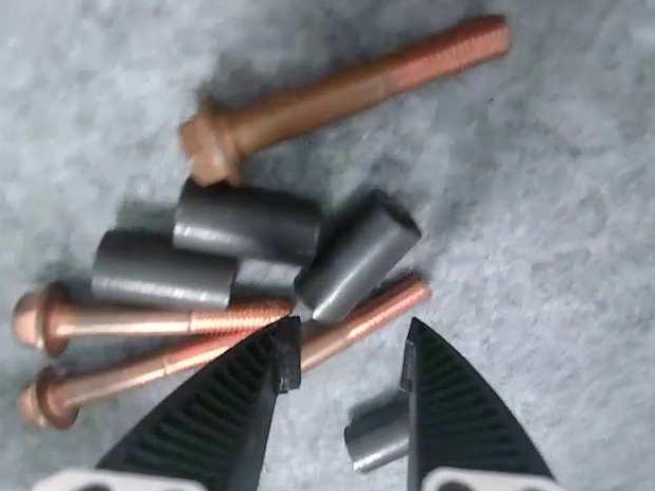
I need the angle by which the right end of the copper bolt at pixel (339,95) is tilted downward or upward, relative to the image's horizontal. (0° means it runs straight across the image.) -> upward by 22°
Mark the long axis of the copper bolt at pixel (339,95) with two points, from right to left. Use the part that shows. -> (508,28) and (183,156)
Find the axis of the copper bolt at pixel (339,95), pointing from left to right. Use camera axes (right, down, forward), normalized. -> x=0.93, y=-0.36, z=-0.02
